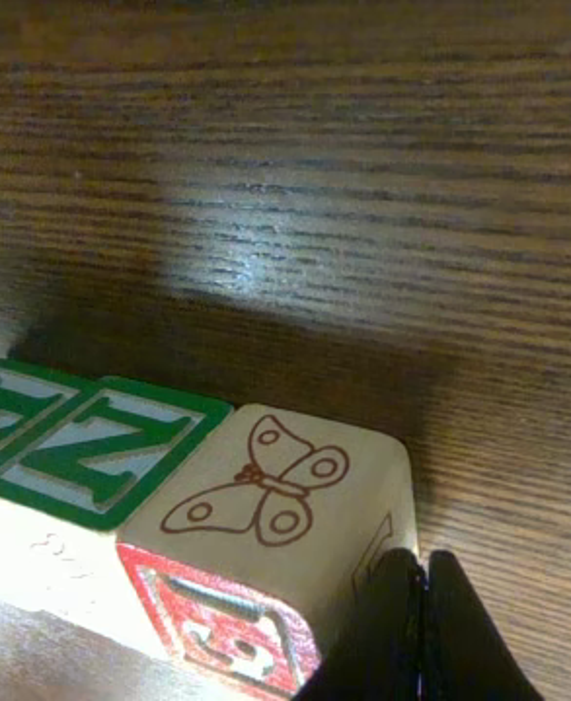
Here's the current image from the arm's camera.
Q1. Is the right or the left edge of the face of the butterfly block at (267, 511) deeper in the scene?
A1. left

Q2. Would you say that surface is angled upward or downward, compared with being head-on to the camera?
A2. up

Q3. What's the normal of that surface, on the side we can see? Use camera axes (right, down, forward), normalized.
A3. x=-0.18, y=-0.80, z=-0.57

